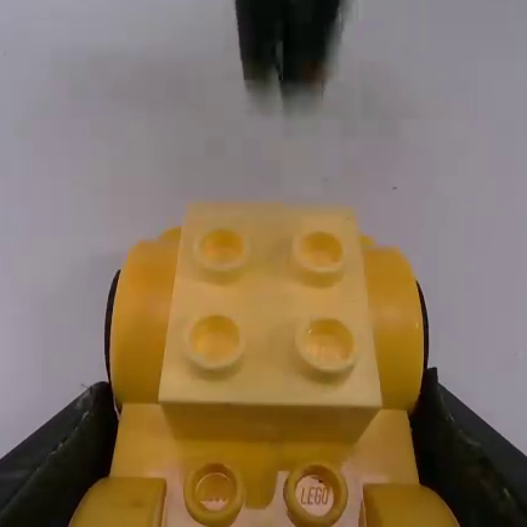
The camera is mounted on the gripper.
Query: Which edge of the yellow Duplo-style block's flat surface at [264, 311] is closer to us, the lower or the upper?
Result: The lower edge.
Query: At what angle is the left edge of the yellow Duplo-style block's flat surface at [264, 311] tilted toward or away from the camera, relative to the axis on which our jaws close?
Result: 4 degrees toward the camera.
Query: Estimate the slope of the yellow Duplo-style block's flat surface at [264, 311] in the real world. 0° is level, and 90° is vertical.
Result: 4 degrees.
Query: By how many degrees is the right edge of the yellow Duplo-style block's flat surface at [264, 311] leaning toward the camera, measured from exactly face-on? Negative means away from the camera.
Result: -5
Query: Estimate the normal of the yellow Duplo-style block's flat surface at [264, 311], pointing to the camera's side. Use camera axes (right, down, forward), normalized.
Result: (0.08, -0.50, -0.86)
